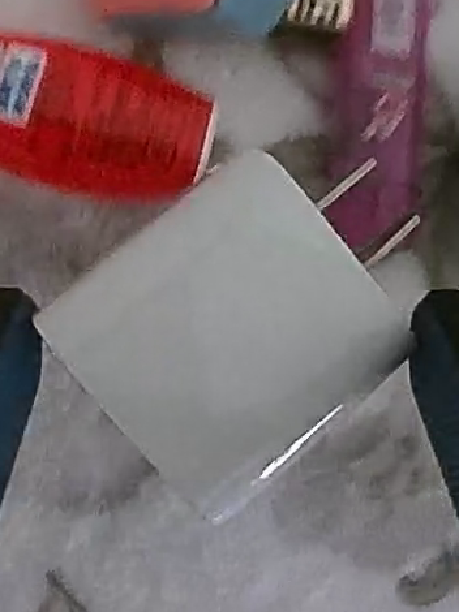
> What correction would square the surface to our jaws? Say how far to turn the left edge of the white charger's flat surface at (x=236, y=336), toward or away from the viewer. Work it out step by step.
Normal (right, down, forward): (0.11, 0.07, -0.99)
Line between the fingertips: (1.00, 0.00, 0.03)
Result: turn it away from the viewer by 5 degrees
